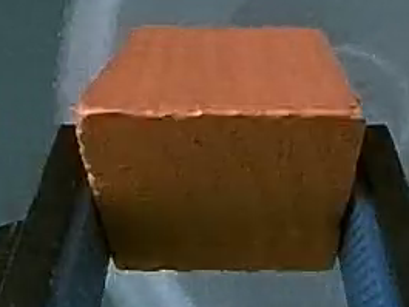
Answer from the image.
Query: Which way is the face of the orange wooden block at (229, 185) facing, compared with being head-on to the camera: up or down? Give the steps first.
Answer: Normal (right, down, forward): x=-0.01, y=0.58, z=-0.82
Result: down
